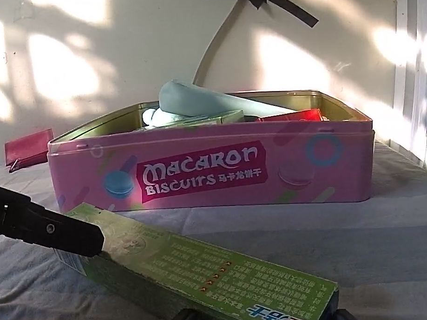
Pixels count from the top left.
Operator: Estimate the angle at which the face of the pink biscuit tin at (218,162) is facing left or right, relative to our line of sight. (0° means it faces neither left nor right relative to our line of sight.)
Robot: 6° left
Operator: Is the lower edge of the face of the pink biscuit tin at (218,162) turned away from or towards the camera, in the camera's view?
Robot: Away from the camera
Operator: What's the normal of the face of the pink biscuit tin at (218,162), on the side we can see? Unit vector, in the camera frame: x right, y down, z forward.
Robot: [-0.12, 0.26, -0.96]
